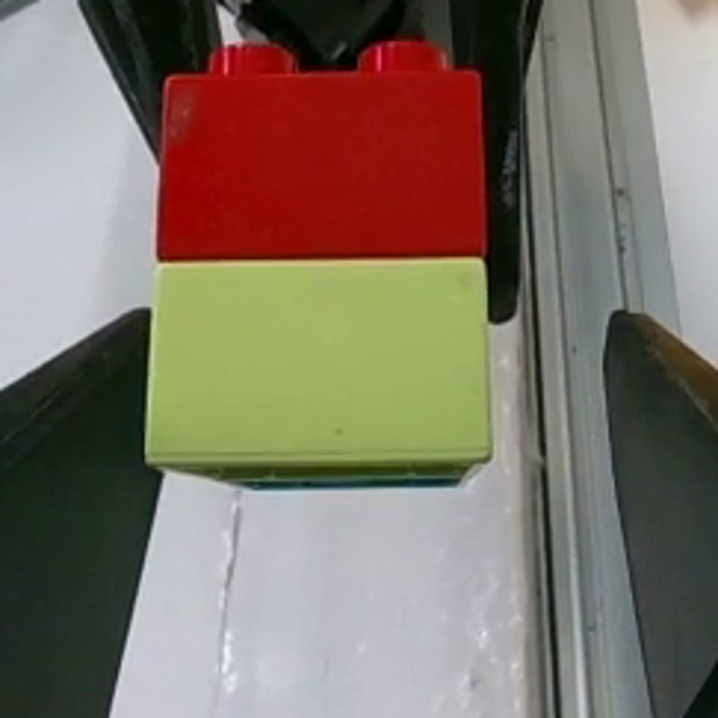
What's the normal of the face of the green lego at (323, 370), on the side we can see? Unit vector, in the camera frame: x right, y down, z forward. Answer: [-0.05, -0.09, -0.99]
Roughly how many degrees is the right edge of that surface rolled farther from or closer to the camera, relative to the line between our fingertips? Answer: 1 degree farther from the camera
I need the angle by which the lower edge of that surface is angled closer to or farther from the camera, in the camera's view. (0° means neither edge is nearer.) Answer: 4 degrees closer to the camera
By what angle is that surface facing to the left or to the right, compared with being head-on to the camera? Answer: 4 degrees to the left
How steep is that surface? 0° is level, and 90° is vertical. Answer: 40 degrees
